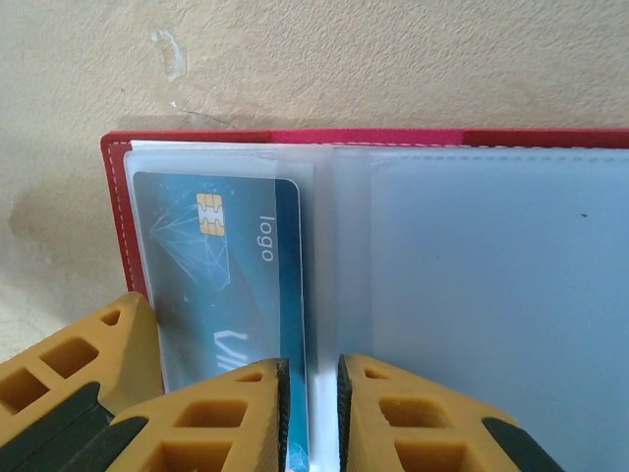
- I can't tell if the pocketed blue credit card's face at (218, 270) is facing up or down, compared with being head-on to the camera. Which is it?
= down
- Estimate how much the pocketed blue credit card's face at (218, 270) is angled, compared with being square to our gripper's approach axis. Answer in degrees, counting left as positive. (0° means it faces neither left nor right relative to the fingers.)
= 25
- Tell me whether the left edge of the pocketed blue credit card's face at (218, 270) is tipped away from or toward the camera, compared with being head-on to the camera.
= away from the camera
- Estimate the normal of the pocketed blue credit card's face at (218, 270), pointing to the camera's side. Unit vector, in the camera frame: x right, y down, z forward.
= [-0.43, 0.29, -0.86]
